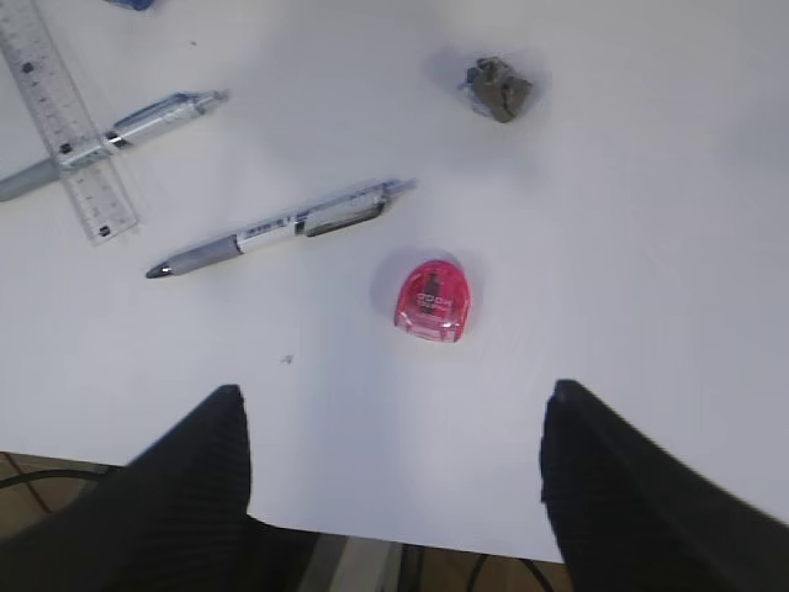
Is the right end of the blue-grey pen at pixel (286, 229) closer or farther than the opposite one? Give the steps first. Ends: right (416, 188); left (145, 272)
Axis, left to right (right, down, forward): (0.95, -0.28, -0.13)
Result: Closer
